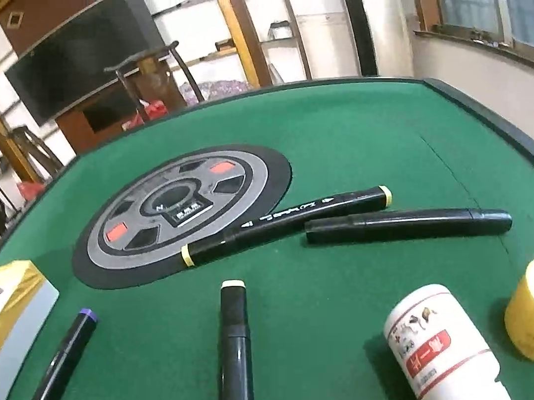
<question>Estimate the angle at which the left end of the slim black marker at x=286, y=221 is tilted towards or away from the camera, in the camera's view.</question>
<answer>Towards by 4°.</answer>
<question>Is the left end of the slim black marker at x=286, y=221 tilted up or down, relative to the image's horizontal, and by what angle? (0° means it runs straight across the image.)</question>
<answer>Down by 18°.</answer>
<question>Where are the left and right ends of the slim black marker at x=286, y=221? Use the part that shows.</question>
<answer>x=183, y=259 and x=390, y=191</answer>
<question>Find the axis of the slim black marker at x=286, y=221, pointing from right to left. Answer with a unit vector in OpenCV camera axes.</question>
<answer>x=-0.94, y=0.34, z=-0.03</answer>
